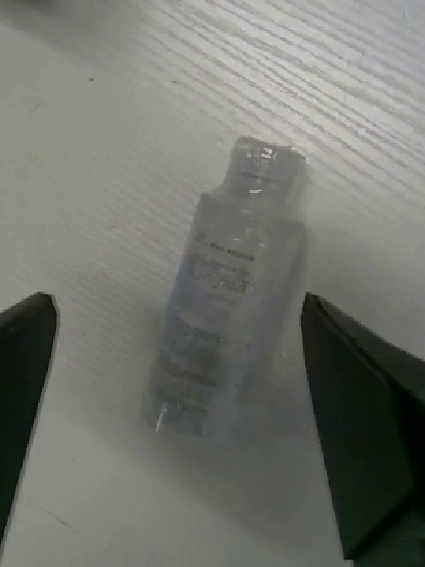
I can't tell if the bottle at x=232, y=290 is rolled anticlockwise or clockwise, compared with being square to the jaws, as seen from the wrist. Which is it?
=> clockwise
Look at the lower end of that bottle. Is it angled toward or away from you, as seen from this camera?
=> away
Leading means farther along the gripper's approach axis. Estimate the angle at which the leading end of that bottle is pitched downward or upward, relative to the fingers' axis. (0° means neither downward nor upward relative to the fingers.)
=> up by 45 deg
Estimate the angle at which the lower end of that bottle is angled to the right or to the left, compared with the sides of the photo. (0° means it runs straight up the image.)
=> left by 16 deg
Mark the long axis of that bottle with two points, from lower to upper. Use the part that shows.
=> x=190, y=441 and x=273, y=143
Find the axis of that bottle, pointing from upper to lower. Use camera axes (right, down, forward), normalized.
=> (-0.26, 0.95, 0.15)
